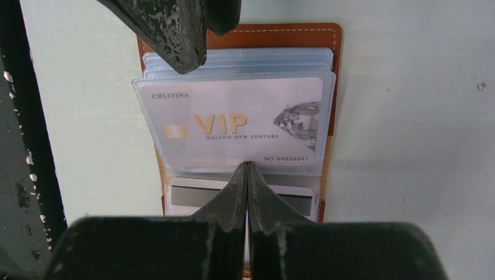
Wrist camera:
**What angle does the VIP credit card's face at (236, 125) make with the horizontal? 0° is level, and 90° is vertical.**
16 degrees

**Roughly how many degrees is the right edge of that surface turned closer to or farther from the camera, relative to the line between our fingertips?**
closer to the camera by 3 degrees

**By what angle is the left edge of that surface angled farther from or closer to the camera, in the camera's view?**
farther from the camera by 6 degrees

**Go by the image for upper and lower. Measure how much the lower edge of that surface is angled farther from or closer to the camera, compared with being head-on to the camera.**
farther from the camera by 33 degrees

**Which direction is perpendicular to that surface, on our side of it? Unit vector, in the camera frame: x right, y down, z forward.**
[-0.05, 0.58, -0.81]

